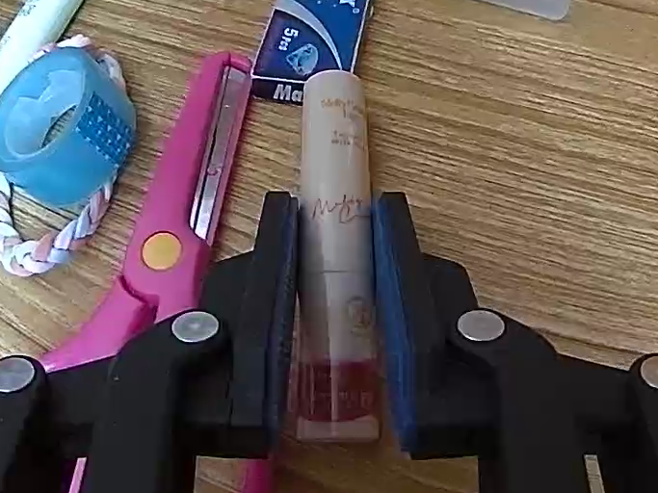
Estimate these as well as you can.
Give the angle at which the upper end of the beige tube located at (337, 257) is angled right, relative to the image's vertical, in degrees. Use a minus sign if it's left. 0
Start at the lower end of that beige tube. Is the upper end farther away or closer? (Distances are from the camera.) Farther away
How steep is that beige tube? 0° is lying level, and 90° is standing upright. 1 degree
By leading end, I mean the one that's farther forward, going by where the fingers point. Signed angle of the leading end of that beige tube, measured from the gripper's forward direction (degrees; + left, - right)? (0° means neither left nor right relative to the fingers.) -1
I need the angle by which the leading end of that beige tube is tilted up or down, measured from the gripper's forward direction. Up by 36 degrees
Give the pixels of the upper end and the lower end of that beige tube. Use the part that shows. (337, 70) and (336, 441)
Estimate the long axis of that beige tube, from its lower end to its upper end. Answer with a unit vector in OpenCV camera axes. x=0.01, y=-0.93, z=0.37
